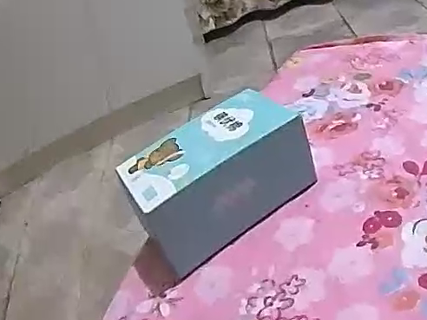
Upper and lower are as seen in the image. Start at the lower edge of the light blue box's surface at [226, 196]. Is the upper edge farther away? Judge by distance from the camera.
no
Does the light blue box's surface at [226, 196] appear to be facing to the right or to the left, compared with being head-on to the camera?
to the right
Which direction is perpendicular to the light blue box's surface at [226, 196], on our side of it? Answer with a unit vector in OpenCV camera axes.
[0.37, 0.26, -0.89]
